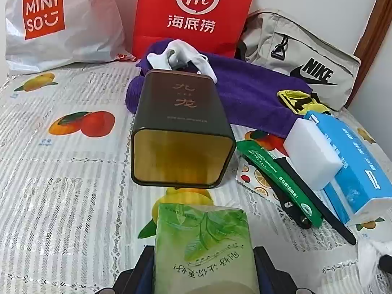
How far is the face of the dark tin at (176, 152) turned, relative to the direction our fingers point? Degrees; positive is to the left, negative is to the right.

-8

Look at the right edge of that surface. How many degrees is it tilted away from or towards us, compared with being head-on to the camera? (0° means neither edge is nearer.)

Away from us by 3 degrees

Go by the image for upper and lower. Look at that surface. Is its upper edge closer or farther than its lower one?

Closer

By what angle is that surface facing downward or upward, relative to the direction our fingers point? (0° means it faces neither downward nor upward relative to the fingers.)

Downward by 38 degrees

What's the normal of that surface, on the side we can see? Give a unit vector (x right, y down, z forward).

x=0.09, y=0.65, z=-0.75

